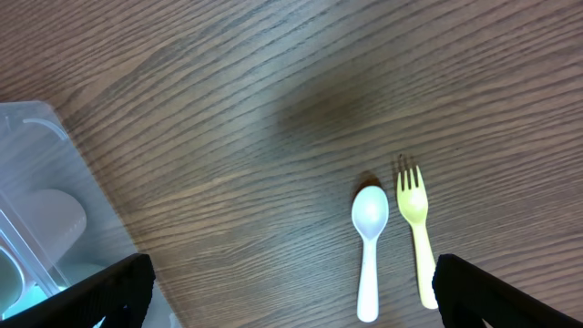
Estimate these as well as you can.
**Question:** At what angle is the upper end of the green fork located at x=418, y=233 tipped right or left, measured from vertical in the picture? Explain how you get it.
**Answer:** Ends: upper x=408, y=167; lower x=430, y=308
Result: 9° left.

